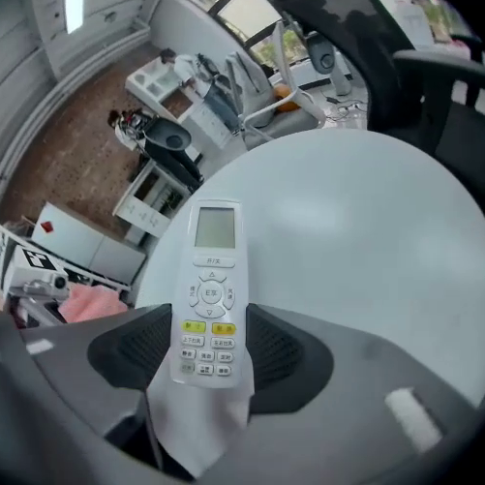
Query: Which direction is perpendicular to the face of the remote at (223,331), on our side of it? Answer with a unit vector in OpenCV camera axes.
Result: [0.15, -0.34, -0.93]
